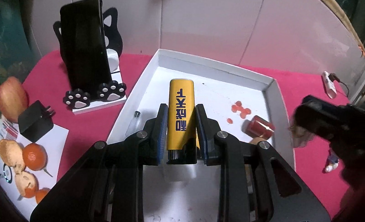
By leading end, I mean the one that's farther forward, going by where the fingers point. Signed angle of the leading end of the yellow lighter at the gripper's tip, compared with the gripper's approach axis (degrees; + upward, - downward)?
42
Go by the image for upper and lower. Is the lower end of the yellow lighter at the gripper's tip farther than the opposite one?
nope
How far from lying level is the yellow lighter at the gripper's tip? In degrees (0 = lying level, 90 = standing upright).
11 degrees
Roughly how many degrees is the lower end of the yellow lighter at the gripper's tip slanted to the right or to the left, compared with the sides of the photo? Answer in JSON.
{"direction": "none", "degrees": 0}
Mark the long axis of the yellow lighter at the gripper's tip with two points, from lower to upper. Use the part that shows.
(182,164) and (181,79)
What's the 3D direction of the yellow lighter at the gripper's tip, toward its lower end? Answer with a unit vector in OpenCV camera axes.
(0.01, 0.95, -0.32)
